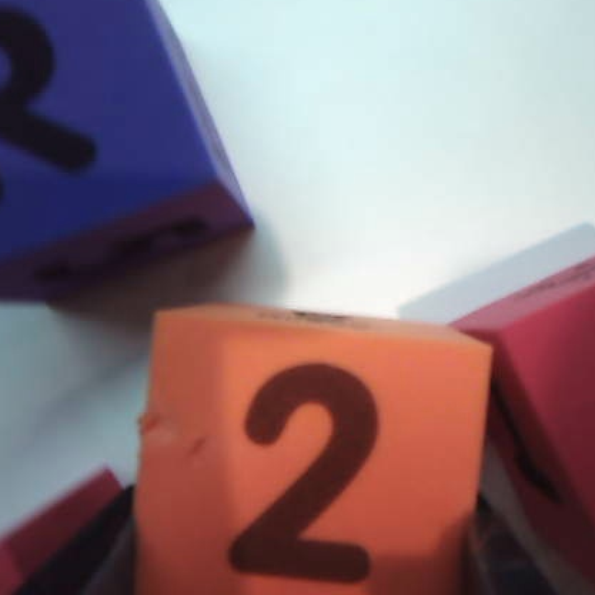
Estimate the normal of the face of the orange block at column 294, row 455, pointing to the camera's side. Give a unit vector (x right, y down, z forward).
x=-0.03, y=0.00, z=-1.00
